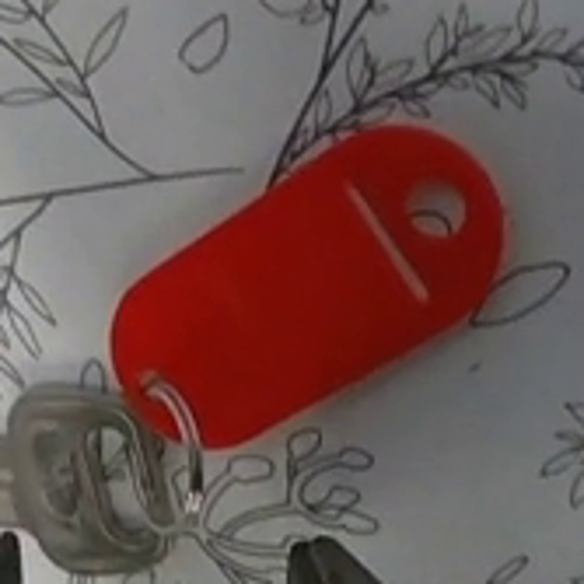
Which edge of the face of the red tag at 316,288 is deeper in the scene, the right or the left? left
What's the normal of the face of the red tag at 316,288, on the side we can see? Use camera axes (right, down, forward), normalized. x=-0.33, y=0.22, z=-0.92
